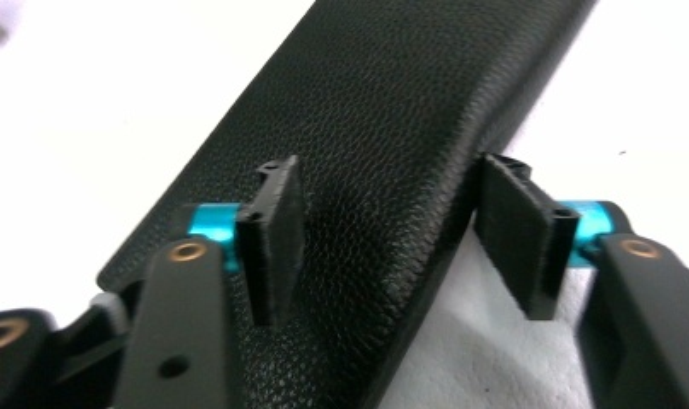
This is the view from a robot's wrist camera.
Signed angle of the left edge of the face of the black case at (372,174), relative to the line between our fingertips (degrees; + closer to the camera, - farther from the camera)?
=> -19
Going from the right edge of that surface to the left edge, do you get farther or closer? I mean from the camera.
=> farther
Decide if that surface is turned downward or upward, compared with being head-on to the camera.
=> upward
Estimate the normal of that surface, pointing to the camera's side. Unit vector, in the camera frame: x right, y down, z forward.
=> (-0.36, -0.39, -0.85)
